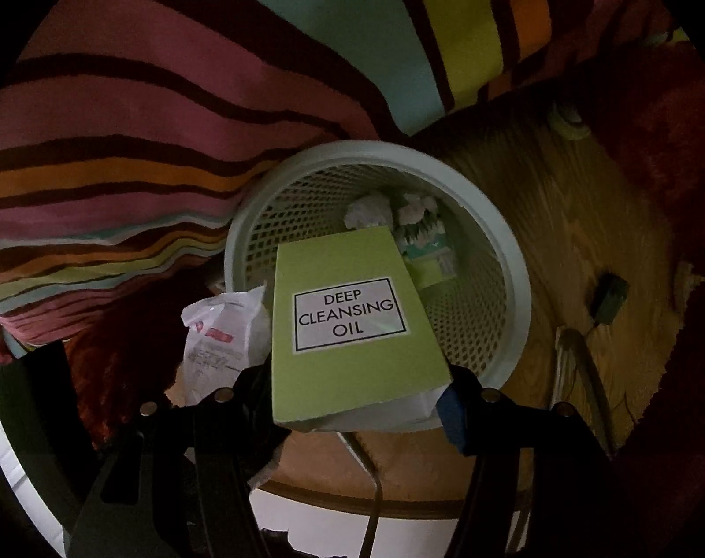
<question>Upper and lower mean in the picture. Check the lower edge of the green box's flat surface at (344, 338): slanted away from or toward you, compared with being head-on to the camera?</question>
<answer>toward</answer>
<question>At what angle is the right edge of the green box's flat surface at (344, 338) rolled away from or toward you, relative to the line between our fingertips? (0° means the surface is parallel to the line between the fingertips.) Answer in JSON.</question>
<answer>{"direction": "toward", "degrees": 3}</answer>
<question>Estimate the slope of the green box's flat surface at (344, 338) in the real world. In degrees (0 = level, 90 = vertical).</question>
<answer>67 deg</answer>
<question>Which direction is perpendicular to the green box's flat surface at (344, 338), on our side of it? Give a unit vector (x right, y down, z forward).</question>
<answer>x=-0.06, y=-0.71, z=-0.70</answer>
